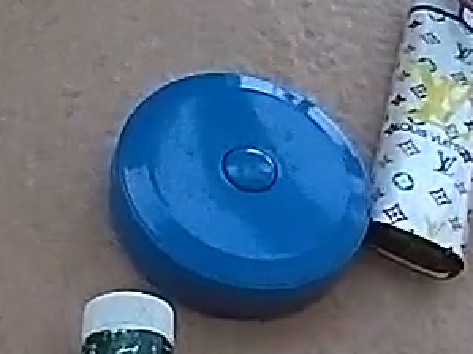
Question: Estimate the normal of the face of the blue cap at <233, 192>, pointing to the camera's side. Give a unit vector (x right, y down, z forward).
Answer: [0.25, -0.53, -0.81]

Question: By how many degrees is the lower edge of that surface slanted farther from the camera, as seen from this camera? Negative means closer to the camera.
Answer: -32

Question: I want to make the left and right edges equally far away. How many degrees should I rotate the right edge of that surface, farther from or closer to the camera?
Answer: turn it 17° closer to the camera

